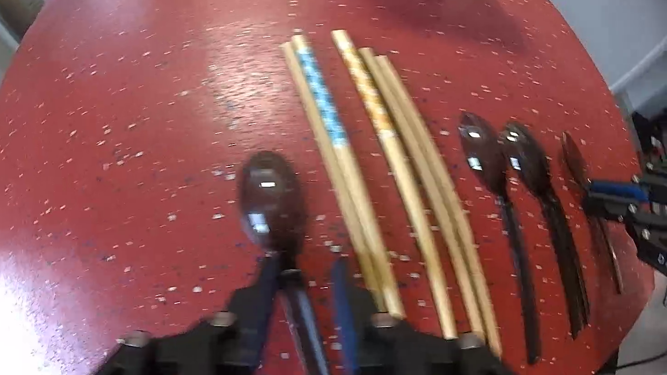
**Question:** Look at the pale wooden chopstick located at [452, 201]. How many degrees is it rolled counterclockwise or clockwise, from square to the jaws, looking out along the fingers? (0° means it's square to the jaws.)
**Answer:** 22 degrees counterclockwise

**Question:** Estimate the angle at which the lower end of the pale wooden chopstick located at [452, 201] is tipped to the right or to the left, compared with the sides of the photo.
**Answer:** 22 degrees to the right

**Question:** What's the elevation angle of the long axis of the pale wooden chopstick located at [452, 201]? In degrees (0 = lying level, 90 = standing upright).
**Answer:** 0 degrees

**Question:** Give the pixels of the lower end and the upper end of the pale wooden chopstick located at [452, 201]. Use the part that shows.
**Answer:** [496, 356] and [378, 56]

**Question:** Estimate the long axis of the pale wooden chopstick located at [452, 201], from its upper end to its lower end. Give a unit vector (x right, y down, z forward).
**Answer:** x=0.34, y=0.91, z=-0.23

